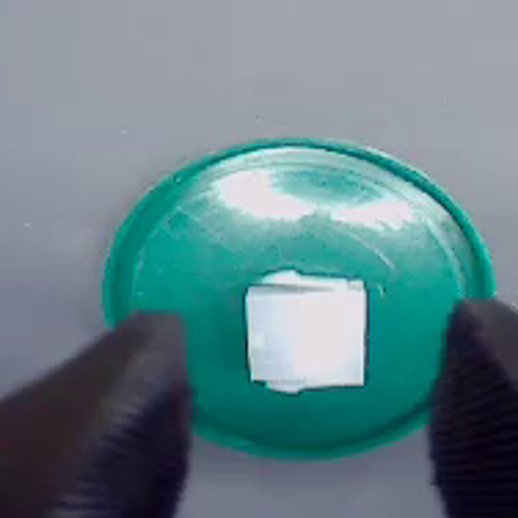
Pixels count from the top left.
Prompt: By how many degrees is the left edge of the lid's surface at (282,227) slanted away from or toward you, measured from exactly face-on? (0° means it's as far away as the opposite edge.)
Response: 3 deg away.

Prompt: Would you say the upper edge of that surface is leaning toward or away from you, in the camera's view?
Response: Toward.

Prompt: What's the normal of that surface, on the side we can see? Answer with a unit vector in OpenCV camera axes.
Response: x=-0.09, y=0.22, z=-0.97

